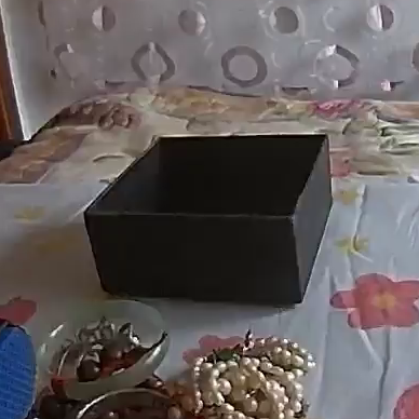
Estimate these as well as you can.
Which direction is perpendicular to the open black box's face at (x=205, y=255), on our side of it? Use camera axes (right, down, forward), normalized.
(-0.30, 0.45, -0.84)
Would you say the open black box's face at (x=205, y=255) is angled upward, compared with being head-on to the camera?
no
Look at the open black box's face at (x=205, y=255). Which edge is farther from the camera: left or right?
left
